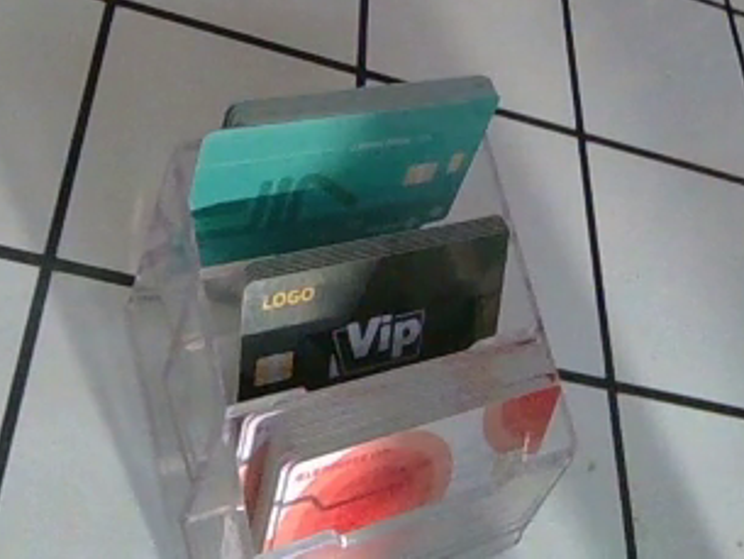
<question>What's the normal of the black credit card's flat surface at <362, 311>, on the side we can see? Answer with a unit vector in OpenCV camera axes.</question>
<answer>(0.52, 0.42, -0.74)</answer>
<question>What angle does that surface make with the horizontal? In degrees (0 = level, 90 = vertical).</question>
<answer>44 degrees</answer>
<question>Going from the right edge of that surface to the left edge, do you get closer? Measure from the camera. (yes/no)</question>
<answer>Yes</answer>
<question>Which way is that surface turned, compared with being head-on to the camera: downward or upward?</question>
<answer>Down</answer>
